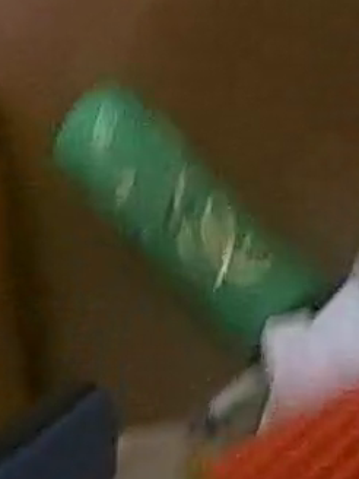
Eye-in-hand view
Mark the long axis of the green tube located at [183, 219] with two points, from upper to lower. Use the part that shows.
[76, 104] and [292, 332]
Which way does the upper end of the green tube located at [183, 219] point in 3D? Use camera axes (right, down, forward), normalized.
(-0.62, -0.66, 0.43)
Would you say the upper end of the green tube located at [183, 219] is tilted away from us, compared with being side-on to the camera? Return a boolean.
True
